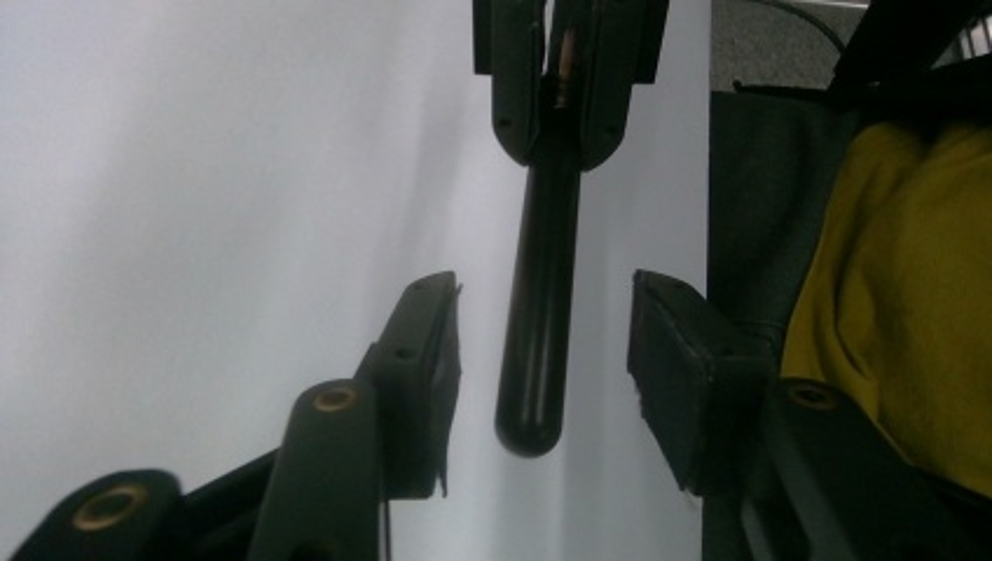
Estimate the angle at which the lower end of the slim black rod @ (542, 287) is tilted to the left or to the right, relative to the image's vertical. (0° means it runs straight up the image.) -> Left by 6 degrees.
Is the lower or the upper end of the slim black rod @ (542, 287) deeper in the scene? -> Upper.
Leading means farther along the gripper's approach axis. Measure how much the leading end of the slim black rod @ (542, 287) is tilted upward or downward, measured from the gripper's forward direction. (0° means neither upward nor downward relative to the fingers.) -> Up by 44 degrees.
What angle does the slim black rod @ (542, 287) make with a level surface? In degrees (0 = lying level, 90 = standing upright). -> 9 degrees.
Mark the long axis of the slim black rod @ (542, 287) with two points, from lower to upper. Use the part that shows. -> (524, 455) and (559, 121)
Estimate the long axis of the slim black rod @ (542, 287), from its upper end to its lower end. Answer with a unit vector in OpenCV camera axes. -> [-0.13, 0.87, -0.47]
